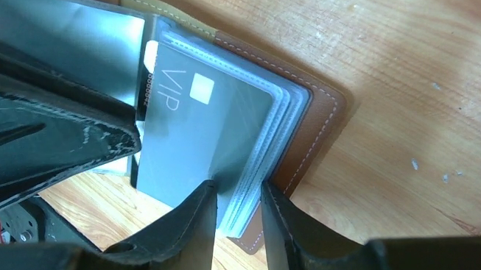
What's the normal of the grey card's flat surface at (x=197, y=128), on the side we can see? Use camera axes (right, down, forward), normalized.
[-0.32, 0.39, -0.86]

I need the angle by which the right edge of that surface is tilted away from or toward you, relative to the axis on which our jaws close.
Toward by 18°.

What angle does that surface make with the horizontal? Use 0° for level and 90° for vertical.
11°.

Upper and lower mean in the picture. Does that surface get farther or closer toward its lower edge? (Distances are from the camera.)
Farther.

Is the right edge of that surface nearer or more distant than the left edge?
Nearer.

